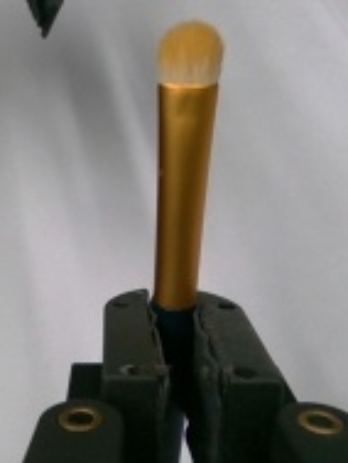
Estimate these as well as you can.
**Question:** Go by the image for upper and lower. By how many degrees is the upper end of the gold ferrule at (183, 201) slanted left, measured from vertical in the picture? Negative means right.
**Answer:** -4

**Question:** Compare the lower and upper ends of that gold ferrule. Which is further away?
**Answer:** lower

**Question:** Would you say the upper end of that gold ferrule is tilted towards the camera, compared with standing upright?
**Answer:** no

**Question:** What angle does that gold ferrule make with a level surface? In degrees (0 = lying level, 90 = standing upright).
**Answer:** 66 degrees

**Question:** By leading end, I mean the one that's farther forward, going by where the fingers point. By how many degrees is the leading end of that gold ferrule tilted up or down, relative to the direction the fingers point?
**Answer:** down by 69 degrees

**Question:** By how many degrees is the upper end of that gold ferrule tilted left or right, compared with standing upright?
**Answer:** right by 8 degrees

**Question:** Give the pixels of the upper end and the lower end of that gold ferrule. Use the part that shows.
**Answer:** (191, 83) and (175, 310)

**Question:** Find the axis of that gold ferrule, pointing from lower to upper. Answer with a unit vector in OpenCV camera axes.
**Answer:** [0.05, -0.85, -0.52]

